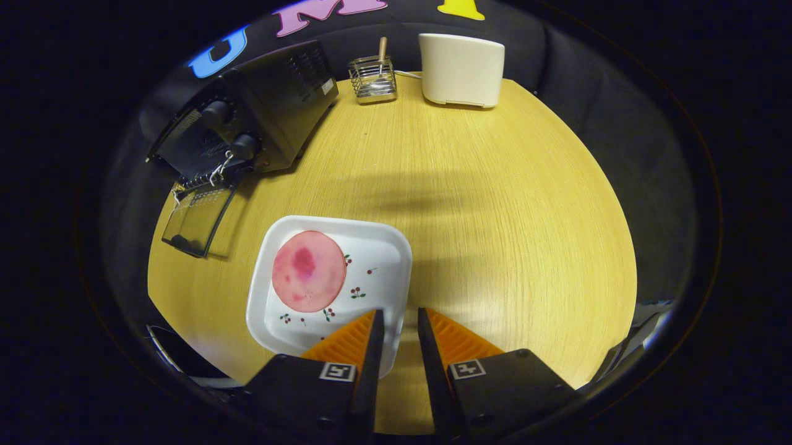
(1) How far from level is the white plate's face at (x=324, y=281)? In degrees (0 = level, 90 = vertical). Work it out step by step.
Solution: Normal (right, down, forward): (-0.08, -0.38, -0.92)
Up: (-0.15, -0.41, -0.90)
Result: 4 degrees
